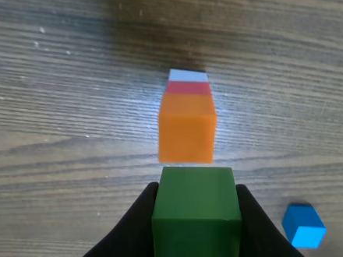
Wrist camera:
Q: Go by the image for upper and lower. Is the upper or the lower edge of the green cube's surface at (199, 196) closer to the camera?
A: Lower.
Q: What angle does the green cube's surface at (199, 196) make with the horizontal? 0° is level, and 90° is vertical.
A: 84 degrees.
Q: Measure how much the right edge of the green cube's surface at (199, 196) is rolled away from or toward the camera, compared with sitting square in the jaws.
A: 0 degrees.
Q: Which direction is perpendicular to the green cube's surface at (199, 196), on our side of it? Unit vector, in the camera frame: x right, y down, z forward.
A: [-0.03, -0.84, -0.54]
